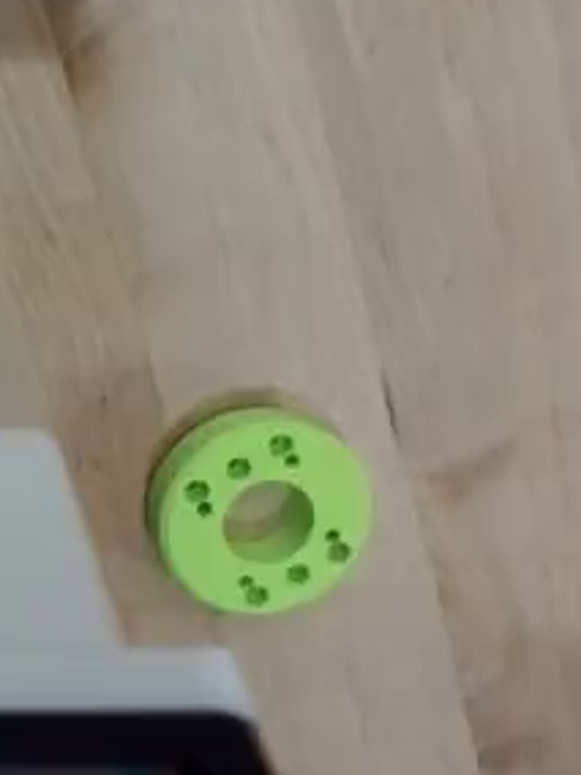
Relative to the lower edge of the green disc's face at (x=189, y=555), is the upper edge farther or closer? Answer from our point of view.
closer
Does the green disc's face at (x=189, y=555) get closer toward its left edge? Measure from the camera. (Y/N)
Y
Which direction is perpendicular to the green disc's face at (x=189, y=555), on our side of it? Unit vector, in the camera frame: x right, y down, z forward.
(0.46, 0.31, -0.83)
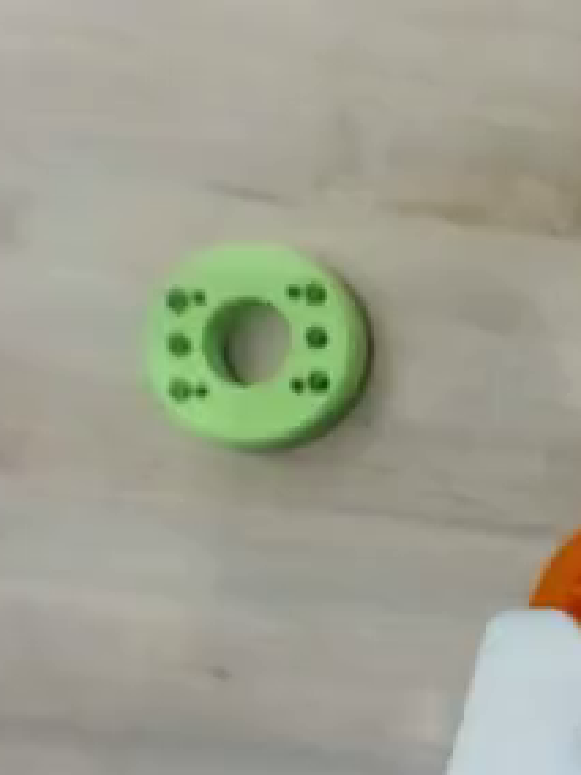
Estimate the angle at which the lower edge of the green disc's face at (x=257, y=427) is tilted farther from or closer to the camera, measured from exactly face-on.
closer by 5°
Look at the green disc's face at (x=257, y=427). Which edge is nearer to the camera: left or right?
right
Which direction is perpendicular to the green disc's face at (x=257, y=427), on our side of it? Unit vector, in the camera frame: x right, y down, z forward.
(-0.36, -0.12, -0.92)
